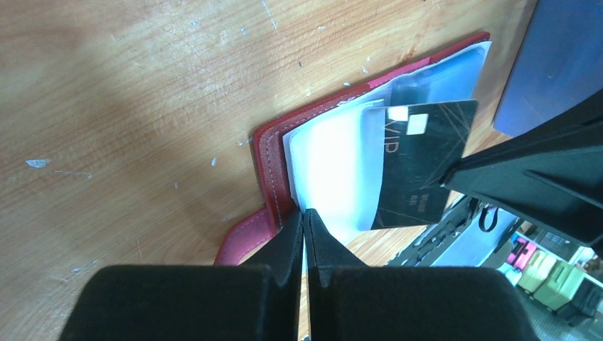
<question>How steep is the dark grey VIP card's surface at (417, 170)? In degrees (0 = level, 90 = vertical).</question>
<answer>33 deg</answer>
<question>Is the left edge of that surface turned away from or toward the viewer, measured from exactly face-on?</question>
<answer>toward</answer>
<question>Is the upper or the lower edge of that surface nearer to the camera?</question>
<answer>upper</answer>
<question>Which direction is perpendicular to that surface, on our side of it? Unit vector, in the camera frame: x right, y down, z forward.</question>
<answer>[0.08, 0.59, -0.80]</answer>
